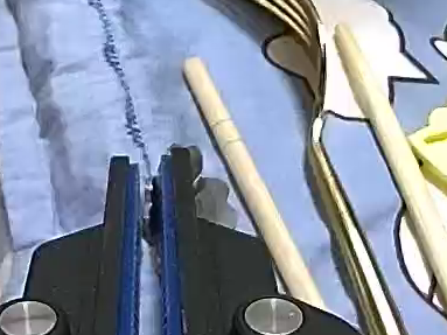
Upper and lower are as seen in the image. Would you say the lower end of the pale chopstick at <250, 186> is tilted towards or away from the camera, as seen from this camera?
Towards.

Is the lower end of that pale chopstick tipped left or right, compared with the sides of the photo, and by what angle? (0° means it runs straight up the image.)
27 deg right.

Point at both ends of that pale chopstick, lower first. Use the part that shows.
<314, 313> and <187, 59>

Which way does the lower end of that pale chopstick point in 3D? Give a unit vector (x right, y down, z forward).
[0.39, 0.80, -0.46]

